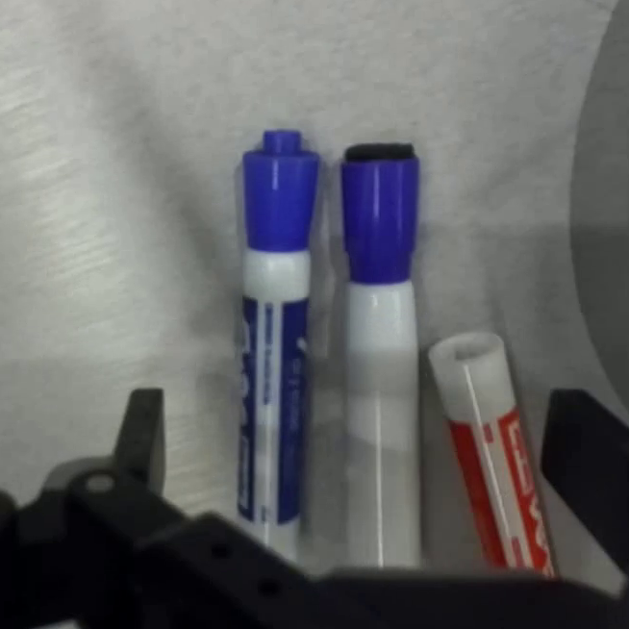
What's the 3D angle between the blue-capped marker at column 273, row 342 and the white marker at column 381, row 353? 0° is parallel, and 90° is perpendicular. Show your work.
Ends: upper column 279, row 131; lower column 267, row 558
Axis, lower to upper (right, down, forward): [0.04, -0.96, -0.29]
Other ends: upper column 380, row 144; lower column 382, row 567
Other axis, lower to upper: [-0.04, -0.93, -0.36]
Result: 7 degrees
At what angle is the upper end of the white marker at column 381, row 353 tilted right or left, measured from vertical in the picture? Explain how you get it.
Ends: upper column 380, row 144; lower column 382, row 567
Result: 0 degrees
